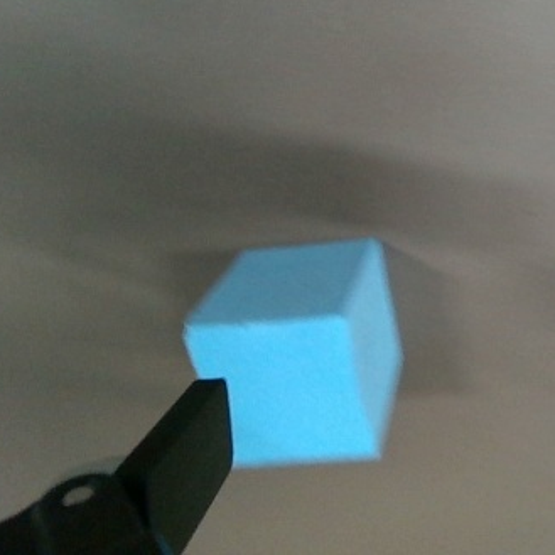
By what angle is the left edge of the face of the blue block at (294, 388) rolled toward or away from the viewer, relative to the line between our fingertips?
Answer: away from the viewer by 1°
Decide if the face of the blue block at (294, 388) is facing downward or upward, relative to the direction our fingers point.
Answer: downward
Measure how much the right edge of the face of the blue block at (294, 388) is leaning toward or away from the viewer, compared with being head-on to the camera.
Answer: toward the viewer by 16°
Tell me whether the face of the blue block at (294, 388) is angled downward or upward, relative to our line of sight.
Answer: downward
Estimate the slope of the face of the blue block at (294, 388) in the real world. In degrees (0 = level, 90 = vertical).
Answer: 4°
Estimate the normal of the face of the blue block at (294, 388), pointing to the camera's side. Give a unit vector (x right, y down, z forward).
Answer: [-0.26, 0.43, -0.87]
